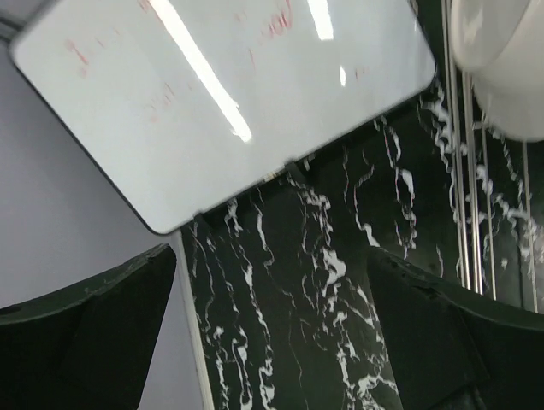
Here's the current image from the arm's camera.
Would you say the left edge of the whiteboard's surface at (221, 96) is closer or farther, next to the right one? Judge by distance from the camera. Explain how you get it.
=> Normal (right, down, forward): (-0.15, 0.41, -0.90)
Result: farther
